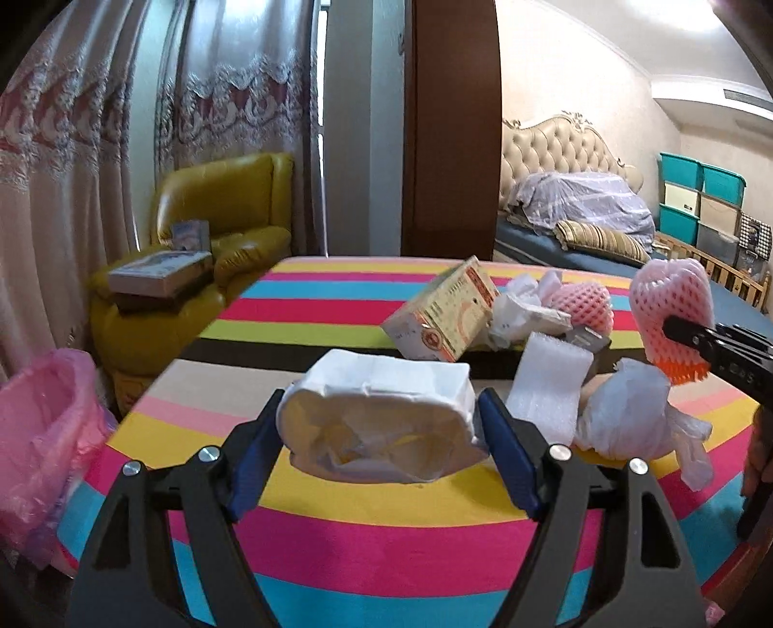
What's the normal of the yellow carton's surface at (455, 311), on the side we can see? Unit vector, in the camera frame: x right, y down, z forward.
x=0.46, y=-0.25, z=-0.85
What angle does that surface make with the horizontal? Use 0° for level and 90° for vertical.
51°
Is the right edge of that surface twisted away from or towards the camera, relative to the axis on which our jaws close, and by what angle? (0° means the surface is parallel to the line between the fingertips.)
away by 27°
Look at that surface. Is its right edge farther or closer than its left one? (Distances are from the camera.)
farther
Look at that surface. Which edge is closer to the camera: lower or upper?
lower
